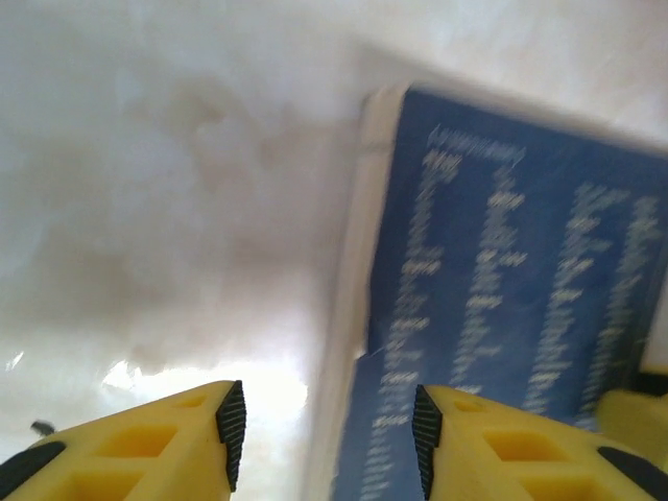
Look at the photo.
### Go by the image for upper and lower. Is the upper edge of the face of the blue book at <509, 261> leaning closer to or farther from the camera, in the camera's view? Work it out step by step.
Normal (right, down, forward): [0.31, 0.19, -0.93]
Result: Closer.

